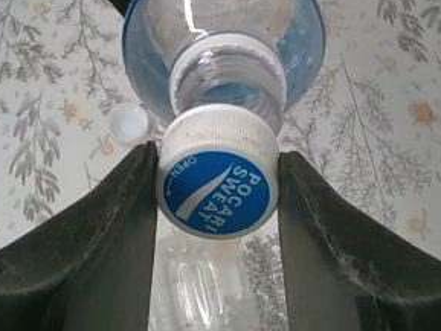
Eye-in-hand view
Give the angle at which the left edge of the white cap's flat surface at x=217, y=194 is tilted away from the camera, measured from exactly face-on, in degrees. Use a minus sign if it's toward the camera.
3
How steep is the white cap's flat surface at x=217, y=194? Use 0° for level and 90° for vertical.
53 degrees
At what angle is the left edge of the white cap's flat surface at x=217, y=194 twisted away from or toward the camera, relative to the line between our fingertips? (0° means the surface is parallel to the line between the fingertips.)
Away by 1 degree
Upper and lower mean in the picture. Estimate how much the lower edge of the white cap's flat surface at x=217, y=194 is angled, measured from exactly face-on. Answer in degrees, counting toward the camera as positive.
-37
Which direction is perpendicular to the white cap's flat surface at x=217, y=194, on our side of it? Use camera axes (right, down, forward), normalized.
x=-0.04, y=0.57, z=-0.82
